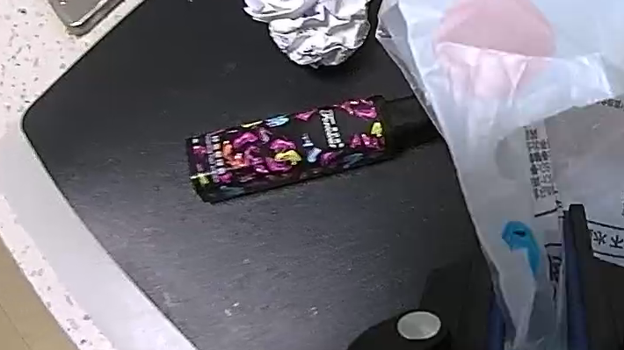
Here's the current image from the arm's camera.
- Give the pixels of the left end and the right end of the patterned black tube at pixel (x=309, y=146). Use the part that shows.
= (x=188, y=177) and (x=431, y=116)
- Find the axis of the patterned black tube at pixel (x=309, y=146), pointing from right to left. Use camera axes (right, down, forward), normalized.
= (-0.96, 0.26, -0.06)
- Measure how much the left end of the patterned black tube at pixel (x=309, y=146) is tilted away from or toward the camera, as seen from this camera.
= 4 degrees toward
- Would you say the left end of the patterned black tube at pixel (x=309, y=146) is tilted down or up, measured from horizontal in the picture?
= down
